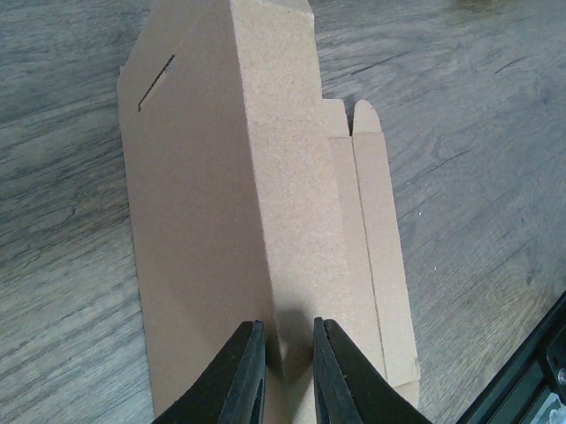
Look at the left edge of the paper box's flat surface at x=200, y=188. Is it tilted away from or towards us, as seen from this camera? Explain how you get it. Normal (right, down, forward): (-0.79, 0.08, -0.61)
Result: away
